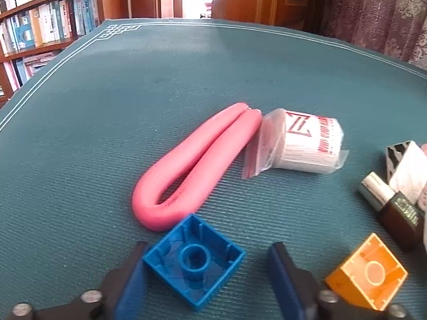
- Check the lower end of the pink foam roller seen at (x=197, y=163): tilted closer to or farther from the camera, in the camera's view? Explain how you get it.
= Ends: lower (x=140, y=222); upper (x=254, y=106)
Axis, upper to lower (right, down, forward): x=-0.59, y=0.63, z=-0.50
Result: closer
